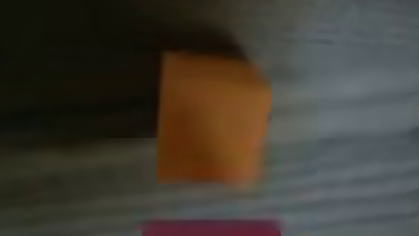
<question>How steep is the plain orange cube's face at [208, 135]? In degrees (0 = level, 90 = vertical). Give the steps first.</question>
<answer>Normal (right, down, forward): [0.06, 0.32, -0.95]
Up: [0.10, 0.37, -0.92]
Result: 4°</answer>
